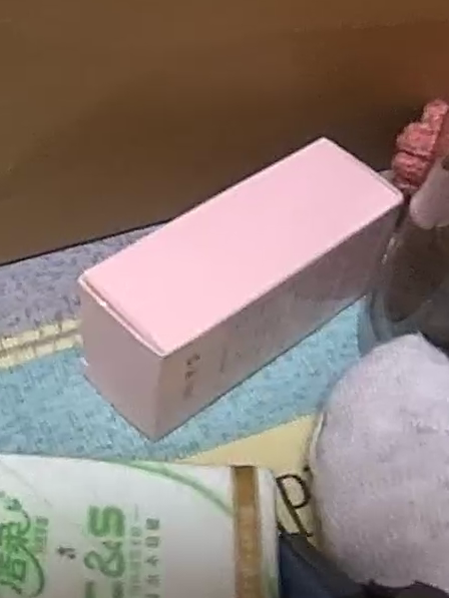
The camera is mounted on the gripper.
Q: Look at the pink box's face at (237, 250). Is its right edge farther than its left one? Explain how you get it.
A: Normal (right, down, forward): x=0.12, y=-0.61, z=-0.79
Result: yes
